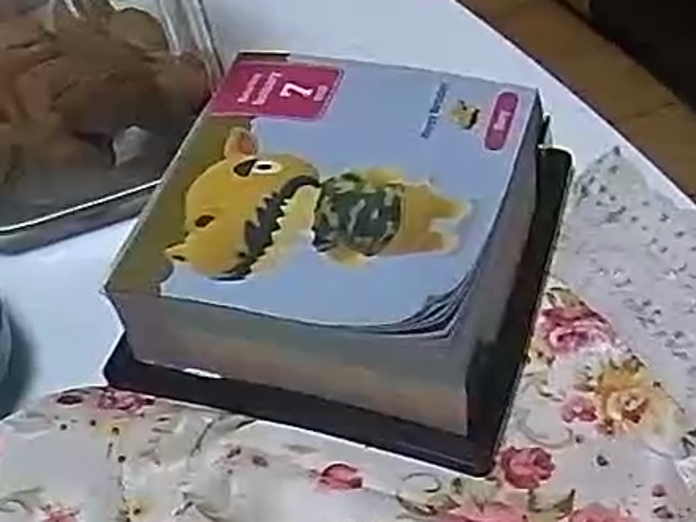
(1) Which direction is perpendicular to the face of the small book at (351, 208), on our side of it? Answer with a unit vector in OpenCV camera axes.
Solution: x=-0.11, y=-0.74, z=-0.66
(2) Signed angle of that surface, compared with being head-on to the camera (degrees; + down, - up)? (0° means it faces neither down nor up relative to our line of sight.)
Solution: -51
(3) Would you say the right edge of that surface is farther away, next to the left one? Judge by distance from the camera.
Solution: No.
